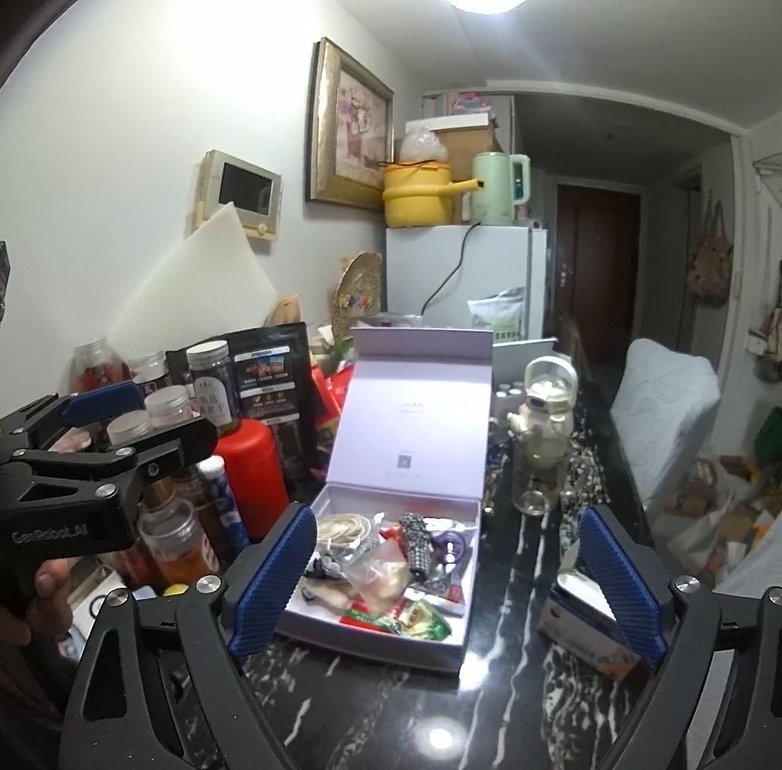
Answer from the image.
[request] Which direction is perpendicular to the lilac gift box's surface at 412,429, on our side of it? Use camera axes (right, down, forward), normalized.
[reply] (-0.22, -0.50, -0.84)
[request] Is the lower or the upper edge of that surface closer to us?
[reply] lower
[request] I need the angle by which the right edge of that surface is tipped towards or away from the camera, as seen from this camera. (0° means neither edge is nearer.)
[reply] 11° towards
